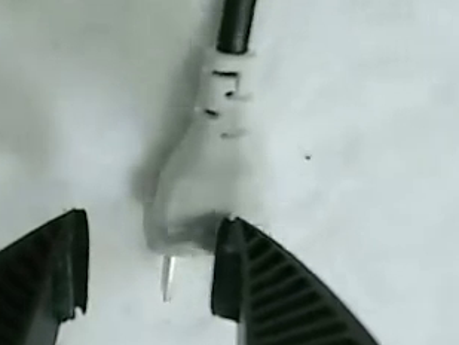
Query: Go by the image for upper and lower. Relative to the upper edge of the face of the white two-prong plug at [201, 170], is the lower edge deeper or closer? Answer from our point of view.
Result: Deeper.
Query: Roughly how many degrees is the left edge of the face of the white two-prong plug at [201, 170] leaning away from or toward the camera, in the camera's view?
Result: 3 degrees toward.
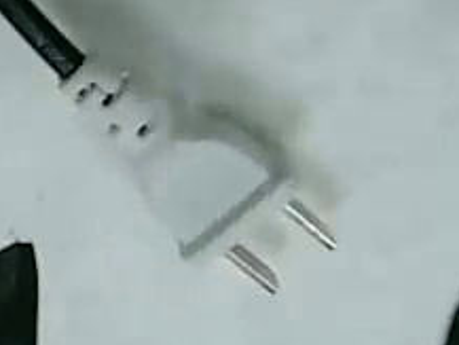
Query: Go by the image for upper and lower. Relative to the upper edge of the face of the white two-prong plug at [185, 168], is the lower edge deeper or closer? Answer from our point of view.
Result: Deeper.
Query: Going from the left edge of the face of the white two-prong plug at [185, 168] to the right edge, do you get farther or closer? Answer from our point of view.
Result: Farther.
